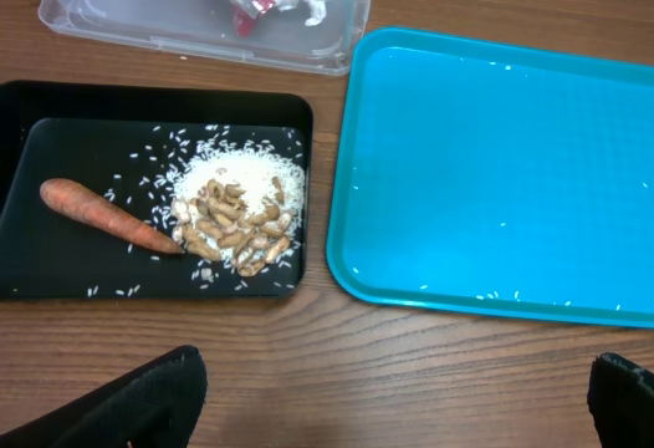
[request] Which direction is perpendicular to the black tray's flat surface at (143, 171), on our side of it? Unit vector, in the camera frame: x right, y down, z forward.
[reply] x=-0.05, y=-0.34, z=-0.94
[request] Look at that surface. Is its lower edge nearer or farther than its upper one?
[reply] Nearer.
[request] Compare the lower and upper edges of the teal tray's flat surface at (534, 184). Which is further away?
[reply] Upper.
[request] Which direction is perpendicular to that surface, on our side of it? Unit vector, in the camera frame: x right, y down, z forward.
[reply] x=-0.04, y=-0.35, z=-0.94
